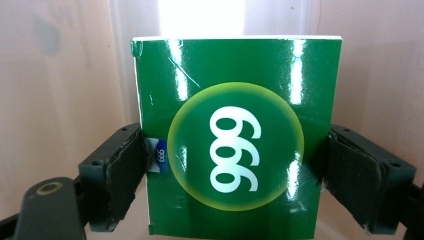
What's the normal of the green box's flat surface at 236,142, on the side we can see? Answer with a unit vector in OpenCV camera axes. (-0.06, 0.23, -0.97)
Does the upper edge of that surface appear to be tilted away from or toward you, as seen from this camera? toward
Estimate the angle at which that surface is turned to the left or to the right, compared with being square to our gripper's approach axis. 4° left
